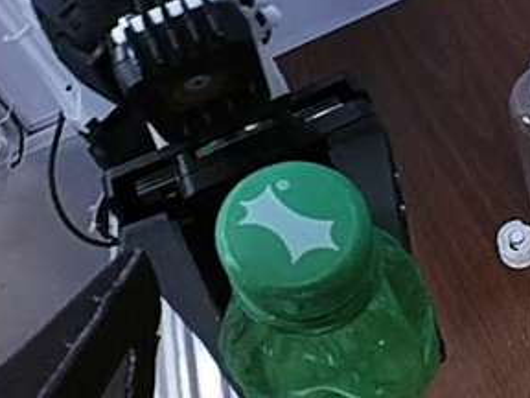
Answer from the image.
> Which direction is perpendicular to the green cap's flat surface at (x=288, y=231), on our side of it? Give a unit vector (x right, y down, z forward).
[-0.26, -0.35, -0.90]
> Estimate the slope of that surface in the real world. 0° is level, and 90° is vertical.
17°.
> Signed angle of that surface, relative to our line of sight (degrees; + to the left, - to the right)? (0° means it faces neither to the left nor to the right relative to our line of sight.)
14
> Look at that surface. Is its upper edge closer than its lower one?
Nope.
